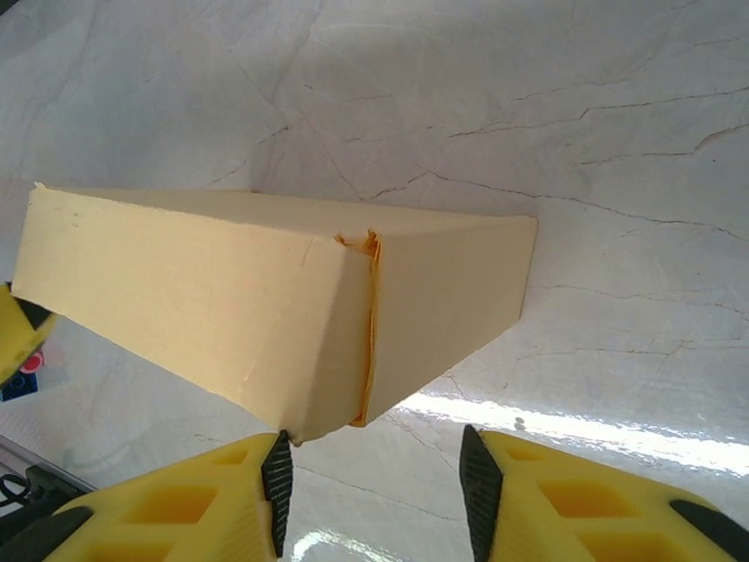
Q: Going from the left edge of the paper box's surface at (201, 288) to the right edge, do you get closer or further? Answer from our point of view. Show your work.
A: Normal (right, down, forward): [-0.57, -0.02, -0.82]
Result: closer
